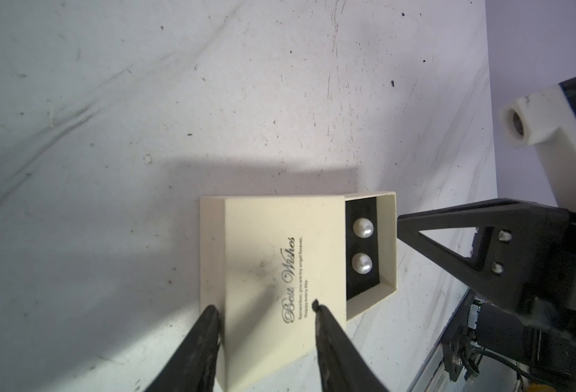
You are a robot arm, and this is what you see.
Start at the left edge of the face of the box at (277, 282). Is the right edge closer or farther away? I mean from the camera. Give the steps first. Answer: Normal (right, down, forward): x=0.61, y=-0.01, z=-0.80
Result: farther away
